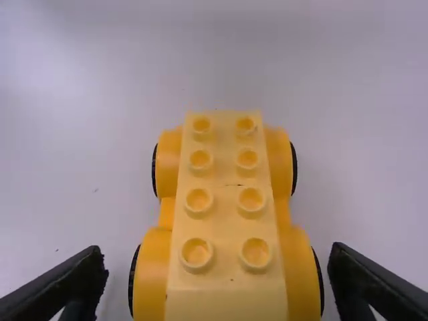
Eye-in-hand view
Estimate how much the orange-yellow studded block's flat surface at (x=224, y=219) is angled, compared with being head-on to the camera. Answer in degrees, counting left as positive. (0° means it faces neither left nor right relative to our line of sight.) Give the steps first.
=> Normal (right, down, forward): [-0.03, -0.61, -0.79]
Result: 0
